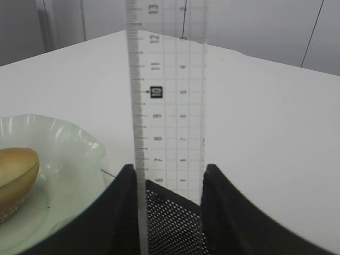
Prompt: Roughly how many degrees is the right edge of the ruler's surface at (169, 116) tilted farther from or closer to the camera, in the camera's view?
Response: Closer by 2°.

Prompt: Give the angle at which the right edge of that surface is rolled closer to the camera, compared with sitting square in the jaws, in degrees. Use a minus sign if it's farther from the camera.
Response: 3

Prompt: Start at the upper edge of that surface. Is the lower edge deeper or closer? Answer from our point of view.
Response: Deeper.

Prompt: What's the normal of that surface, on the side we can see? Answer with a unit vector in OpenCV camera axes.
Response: (-0.03, 0.30, -0.95)

